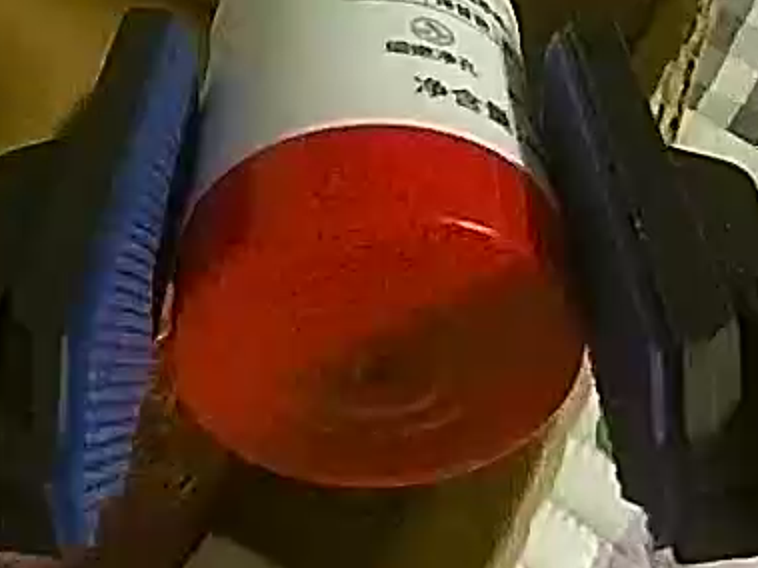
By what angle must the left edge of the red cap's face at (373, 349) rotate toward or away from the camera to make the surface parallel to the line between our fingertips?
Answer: turn it away from the camera by 1°
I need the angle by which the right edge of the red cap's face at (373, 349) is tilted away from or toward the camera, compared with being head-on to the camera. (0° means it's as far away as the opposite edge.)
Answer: away from the camera by 2°
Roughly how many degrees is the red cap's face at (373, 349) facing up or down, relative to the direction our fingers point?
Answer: down by 3°
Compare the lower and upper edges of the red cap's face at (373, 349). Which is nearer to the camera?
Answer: the upper edge
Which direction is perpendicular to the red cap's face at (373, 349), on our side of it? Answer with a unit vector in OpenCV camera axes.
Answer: [0.03, 0.69, -0.73]
